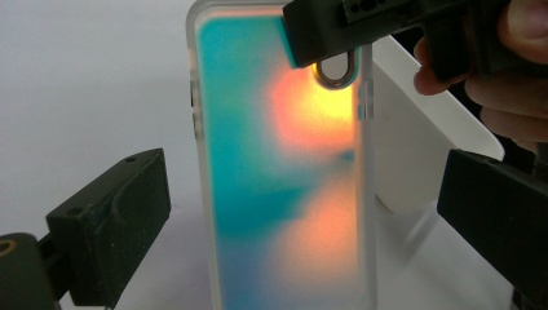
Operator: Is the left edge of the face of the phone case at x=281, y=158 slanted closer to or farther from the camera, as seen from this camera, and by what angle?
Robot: 8 deg closer to the camera
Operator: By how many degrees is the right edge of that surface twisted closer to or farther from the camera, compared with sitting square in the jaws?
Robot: 7 deg farther from the camera
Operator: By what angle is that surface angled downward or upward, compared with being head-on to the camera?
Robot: 6 deg downward
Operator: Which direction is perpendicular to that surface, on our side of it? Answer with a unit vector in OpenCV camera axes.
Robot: [0.12, 0.10, -0.99]
